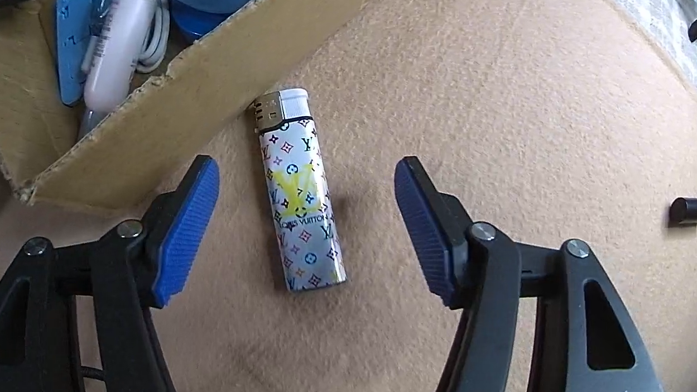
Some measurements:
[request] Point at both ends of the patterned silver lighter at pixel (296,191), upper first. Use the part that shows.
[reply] (277,91) and (317,289)
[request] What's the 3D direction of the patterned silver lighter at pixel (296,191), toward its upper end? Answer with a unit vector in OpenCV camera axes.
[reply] x=-0.23, y=-0.97, z=0.06
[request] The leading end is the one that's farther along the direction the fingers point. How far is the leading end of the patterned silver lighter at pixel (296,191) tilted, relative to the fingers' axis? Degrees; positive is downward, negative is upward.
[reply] -50
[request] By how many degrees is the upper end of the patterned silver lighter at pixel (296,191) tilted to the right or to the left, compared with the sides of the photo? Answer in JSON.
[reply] {"direction": "left", "degrees": 12}
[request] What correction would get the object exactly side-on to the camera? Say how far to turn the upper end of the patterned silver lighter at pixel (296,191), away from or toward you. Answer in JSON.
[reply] {"turn": "toward", "degrees": 7}
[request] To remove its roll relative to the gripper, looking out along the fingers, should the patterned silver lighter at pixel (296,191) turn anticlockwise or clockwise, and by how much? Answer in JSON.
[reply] {"turn": "clockwise", "degrees": 15}
